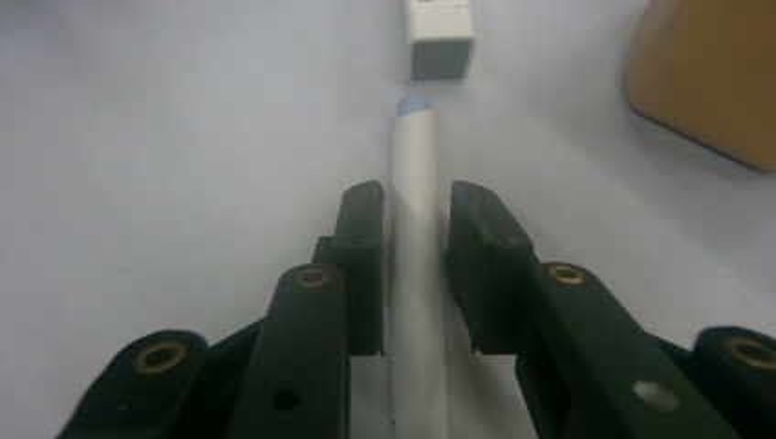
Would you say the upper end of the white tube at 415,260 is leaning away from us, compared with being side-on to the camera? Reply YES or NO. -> YES
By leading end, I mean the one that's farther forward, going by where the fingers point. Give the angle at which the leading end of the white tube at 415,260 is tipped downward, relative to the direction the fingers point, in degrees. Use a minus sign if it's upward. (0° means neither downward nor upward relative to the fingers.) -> -49
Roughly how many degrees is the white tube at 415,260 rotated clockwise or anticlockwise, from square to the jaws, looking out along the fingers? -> 0 degrees
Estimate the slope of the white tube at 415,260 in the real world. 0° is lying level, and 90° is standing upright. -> 1 degree
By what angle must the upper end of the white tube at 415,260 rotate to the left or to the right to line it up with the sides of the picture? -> turn it 1 degree to the right
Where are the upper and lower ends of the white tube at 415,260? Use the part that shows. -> 411,95 and 419,438
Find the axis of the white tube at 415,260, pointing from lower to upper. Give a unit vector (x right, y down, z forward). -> (0.00, -0.92, 0.39)
